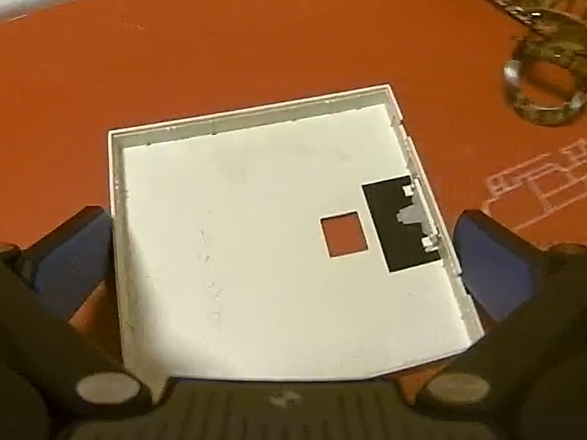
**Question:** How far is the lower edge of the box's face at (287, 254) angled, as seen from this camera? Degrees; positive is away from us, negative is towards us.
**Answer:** -23

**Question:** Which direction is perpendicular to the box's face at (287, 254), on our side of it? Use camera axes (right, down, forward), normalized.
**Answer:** x=0.01, y=-0.44, z=-0.90

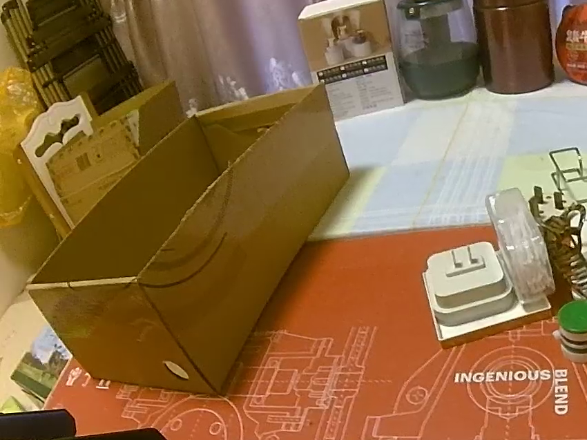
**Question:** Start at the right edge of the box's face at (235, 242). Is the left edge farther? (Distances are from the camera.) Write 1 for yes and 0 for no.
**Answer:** 0

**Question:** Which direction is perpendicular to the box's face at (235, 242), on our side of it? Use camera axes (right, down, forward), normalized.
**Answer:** x=0.83, y=-0.04, z=-0.56

